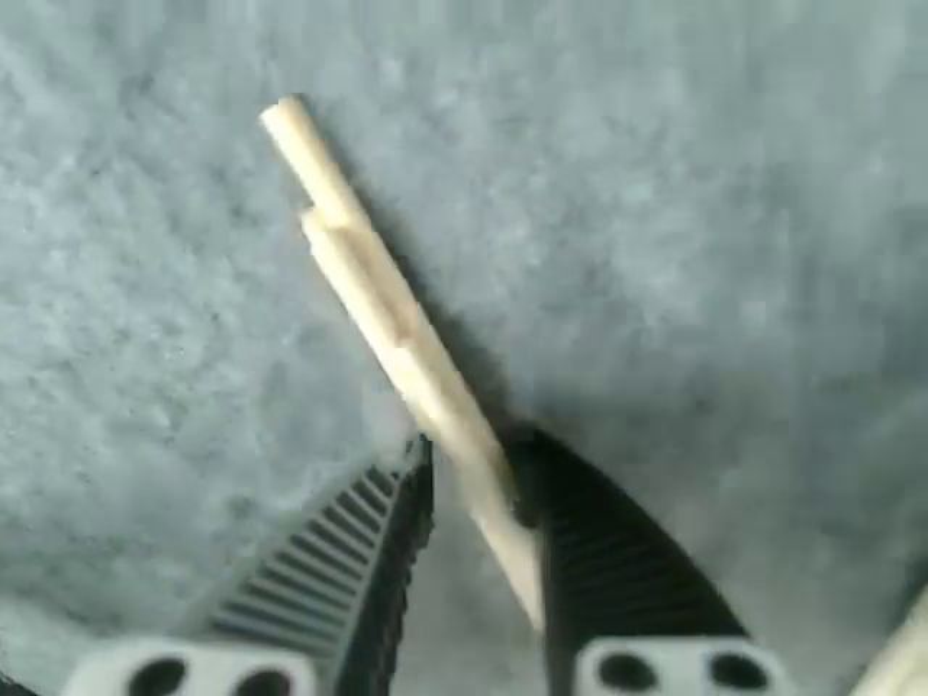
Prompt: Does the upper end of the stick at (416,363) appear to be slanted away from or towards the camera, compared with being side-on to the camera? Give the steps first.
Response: Ends: upper (273,105); lower (556,618)
Axis, lower to upper (right, down, forward): (-0.42, -0.82, -0.38)
Result: towards

